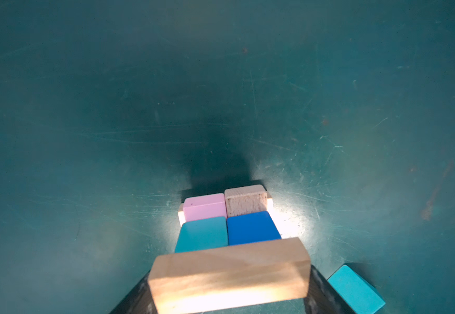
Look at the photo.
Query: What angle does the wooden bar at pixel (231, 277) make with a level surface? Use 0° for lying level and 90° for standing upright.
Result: 0 deg.
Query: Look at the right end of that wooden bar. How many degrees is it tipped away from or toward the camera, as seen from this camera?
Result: 0 deg.
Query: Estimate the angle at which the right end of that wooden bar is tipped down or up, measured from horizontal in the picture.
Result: 8 deg up.
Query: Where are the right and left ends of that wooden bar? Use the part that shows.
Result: (312, 266) and (147, 289)
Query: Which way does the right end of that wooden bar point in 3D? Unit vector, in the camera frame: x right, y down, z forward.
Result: x=0.99, y=-0.10, z=0.04
